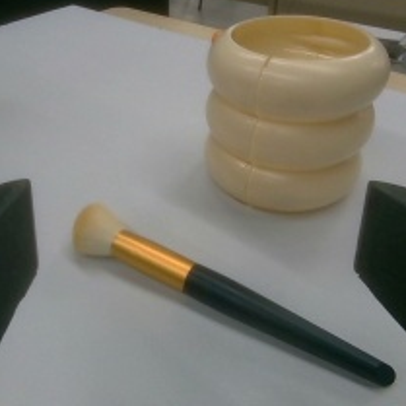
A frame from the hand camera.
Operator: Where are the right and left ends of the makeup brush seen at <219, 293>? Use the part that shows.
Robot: <394, 379> and <75, 221>
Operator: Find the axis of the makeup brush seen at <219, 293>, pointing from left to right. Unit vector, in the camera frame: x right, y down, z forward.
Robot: x=0.89, y=0.36, z=-0.29
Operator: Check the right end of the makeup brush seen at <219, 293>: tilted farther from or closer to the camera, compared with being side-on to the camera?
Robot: Closer to the camera
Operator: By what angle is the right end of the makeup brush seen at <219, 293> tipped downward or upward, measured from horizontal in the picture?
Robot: 26 degrees downward
